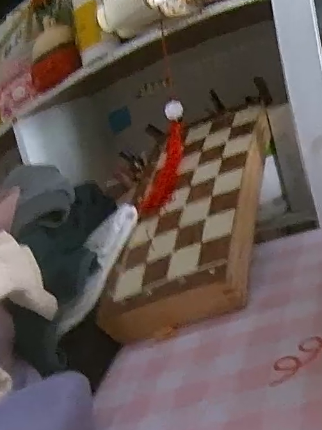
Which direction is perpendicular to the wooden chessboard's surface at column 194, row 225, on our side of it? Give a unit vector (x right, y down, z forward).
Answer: x=-0.51, y=-0.68, z=-0.53
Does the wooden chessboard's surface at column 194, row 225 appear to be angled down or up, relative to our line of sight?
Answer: Up
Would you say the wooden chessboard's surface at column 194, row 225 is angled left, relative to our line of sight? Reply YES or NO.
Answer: YES
